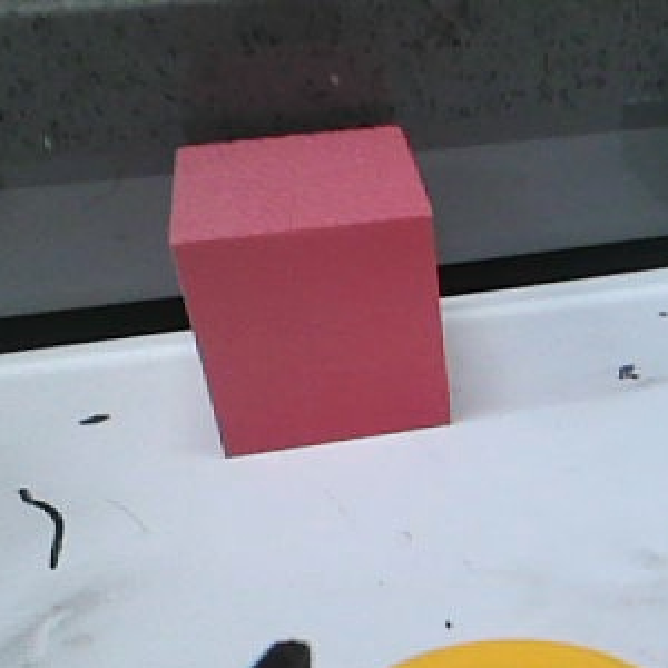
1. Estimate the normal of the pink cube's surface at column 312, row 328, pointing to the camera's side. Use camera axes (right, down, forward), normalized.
[0.07, 0.49, -0.87]
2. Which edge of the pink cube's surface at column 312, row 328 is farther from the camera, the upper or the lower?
Lower.
